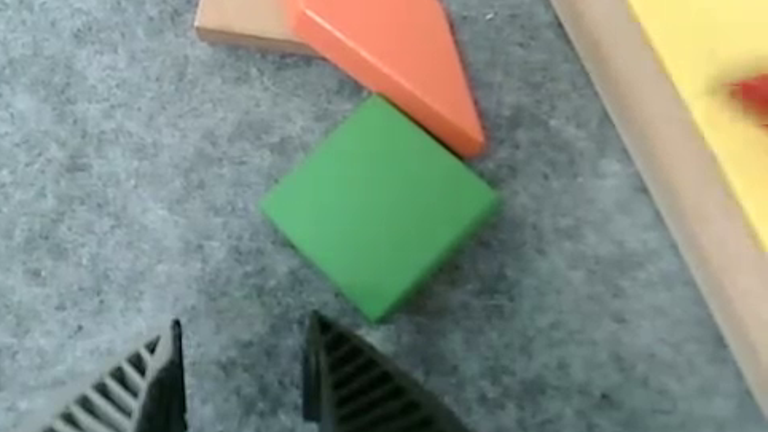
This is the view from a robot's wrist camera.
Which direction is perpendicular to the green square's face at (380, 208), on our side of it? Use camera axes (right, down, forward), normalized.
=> (0.10, -0.18, -0.98)
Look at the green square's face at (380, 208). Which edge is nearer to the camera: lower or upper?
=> lower
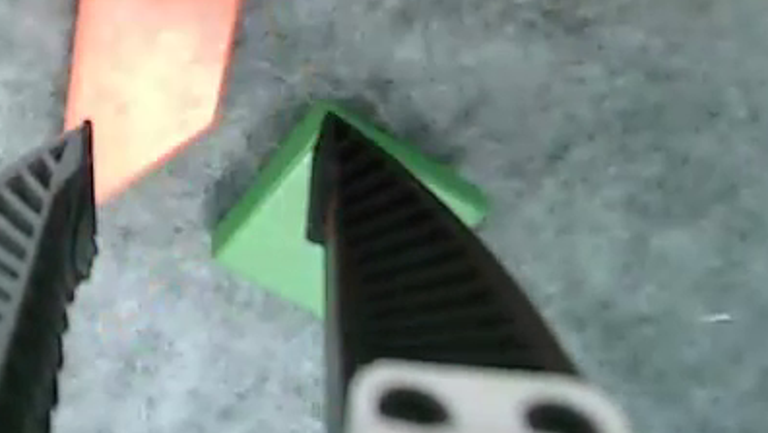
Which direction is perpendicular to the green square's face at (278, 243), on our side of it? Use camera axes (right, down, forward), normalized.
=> (0.08, 0.60, -0.79)
